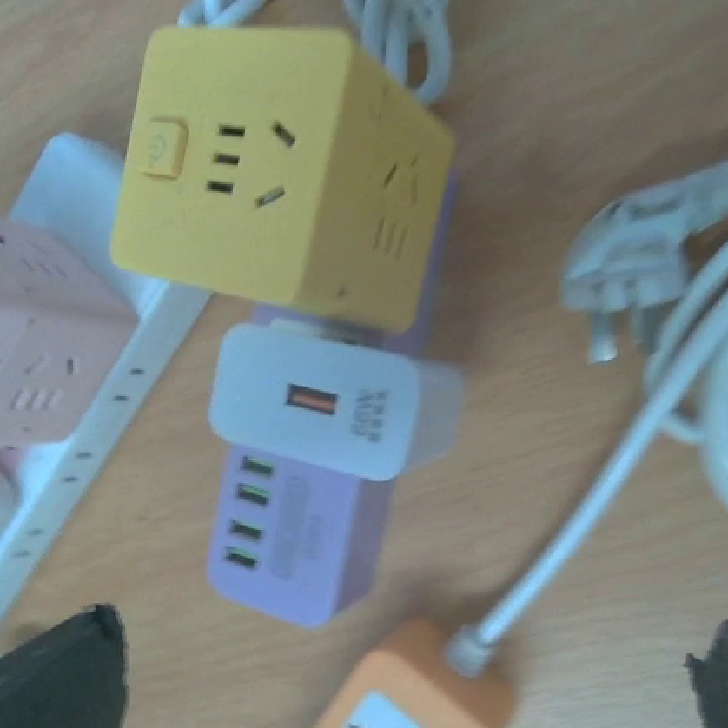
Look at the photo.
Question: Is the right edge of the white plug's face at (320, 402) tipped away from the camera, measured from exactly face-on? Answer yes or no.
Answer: No

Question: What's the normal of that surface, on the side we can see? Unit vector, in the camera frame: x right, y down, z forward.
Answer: (-0.37, -0.03, -0.93)

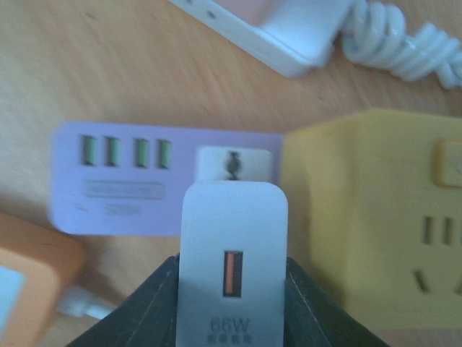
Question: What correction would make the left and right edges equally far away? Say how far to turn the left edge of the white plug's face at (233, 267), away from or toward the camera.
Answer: Turn it 2° away from the camera

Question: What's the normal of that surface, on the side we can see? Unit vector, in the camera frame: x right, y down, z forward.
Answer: (0.03, -0.09, -1.00)

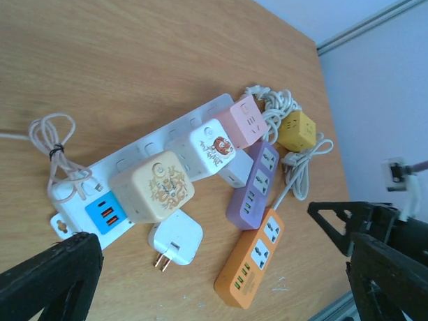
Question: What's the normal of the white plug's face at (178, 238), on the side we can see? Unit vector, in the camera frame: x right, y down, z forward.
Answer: (0.64, -0.22, -0.74)

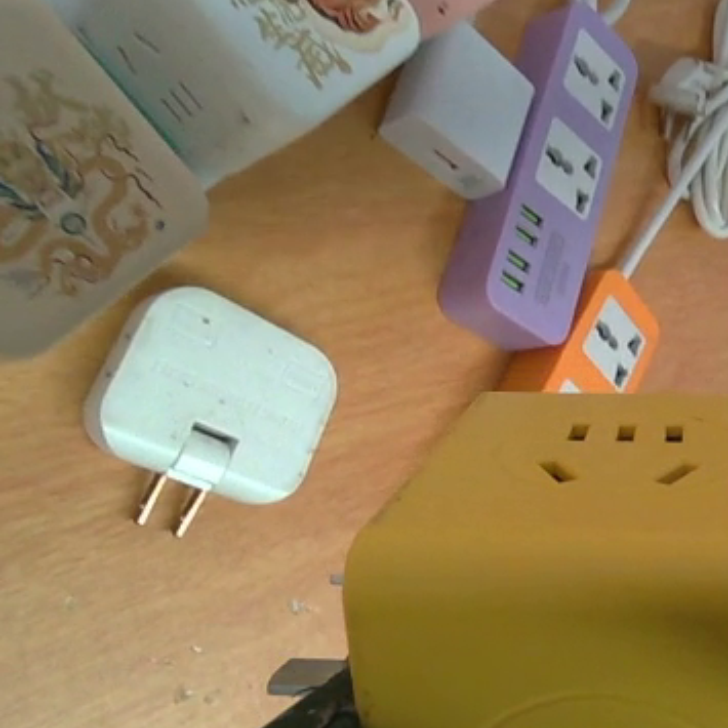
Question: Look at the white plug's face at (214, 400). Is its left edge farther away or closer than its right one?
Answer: Closer

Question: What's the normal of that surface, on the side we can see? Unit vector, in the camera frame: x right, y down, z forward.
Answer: (0.50, -0.07, -0.86)

